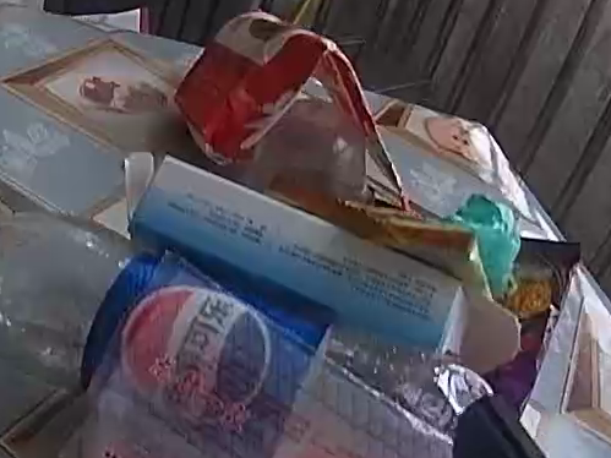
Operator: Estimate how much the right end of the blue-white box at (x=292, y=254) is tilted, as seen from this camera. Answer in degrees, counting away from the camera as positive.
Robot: -1
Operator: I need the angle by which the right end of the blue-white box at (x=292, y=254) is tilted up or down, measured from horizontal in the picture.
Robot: 25° down.
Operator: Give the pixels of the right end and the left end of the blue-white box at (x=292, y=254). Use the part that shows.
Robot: (x=459, y=332) and (x=124, y=176)
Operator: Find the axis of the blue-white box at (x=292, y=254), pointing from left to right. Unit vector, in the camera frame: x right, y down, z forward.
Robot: x=0.91, y=0.42, z=-0.02
